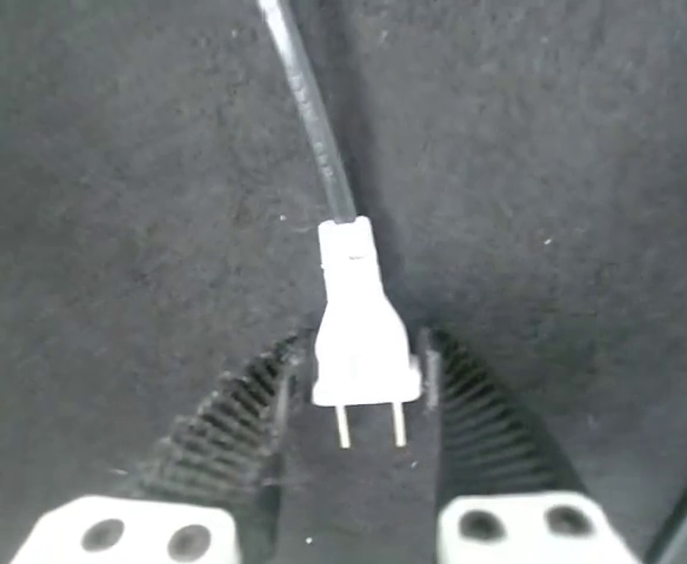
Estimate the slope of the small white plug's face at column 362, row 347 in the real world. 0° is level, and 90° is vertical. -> 10 degrees
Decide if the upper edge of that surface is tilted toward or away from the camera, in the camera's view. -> toward
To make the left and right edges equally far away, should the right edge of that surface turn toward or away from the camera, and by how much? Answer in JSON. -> {"turn": "none", "degrees": 0}
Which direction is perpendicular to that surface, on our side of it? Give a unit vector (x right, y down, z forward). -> (-0.04, 0.22, -0.98)
